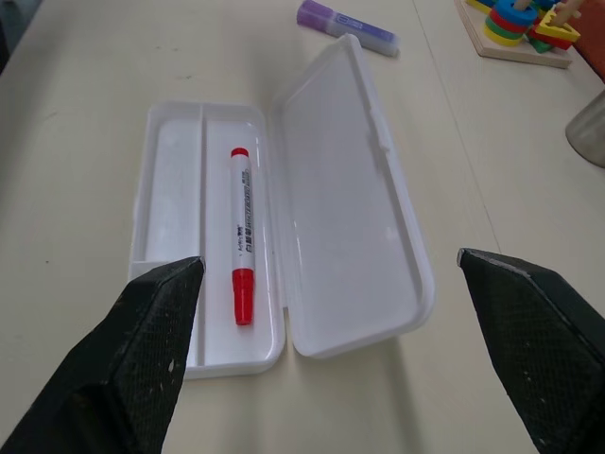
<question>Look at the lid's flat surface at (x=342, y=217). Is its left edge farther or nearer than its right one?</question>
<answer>farther</answer>
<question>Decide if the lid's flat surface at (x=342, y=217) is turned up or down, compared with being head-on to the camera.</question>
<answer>up</answer>
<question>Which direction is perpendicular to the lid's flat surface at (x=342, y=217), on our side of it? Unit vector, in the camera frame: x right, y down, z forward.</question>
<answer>[-0.78, -0.24, -0.58]</answer>
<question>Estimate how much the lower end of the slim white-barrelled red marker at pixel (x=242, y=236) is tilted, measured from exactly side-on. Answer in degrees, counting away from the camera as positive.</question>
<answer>-34</answer>
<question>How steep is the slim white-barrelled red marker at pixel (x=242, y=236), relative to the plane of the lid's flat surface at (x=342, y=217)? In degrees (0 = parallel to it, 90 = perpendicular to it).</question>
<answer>1°</answer>
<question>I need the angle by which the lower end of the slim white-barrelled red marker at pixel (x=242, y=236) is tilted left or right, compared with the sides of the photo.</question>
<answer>right by 1°</answer>
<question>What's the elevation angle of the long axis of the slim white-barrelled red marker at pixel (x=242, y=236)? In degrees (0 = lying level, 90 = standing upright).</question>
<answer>1°</answer>
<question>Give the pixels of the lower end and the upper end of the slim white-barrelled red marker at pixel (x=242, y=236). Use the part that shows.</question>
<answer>(x=245, y=325) and (x=240, y=148)</answer>
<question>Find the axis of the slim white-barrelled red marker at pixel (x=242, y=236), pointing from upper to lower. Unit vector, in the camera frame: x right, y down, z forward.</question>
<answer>[0.11, 0.84, -0.53]</answer>
